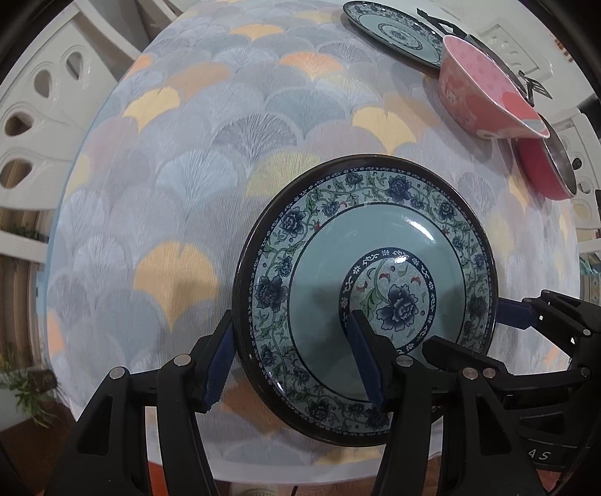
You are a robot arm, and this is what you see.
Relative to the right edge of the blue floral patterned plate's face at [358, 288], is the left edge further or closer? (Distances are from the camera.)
Closer.

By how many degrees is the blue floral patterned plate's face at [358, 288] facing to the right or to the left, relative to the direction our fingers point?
Right by 5 degrees.

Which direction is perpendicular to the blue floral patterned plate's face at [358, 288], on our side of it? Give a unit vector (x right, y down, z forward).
(0.12, -0.17, -0.98)

